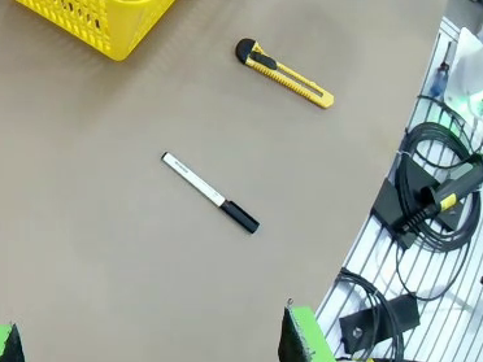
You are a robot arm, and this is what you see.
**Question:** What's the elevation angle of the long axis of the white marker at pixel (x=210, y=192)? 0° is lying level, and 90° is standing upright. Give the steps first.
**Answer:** Ends: left (x=163, y=155); right (x=256, y=229)
Axis, right to left (right, down, forward): x=-0.78, y=-0.62, z=-0.04
Up: x=0.30, y=-0.25, z=-0.92
Result: 2°

